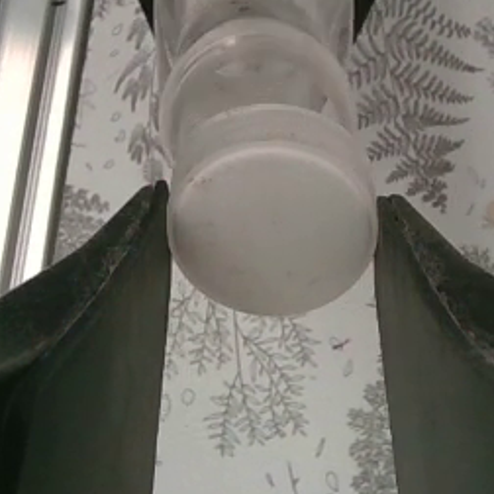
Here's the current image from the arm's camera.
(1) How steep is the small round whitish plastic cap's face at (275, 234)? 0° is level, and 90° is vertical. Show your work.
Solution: Normal (right, down, forward): (-0.02, 0.54, -0.84)
Up: (0.06, -0.16, -0.99)
Result: 42°
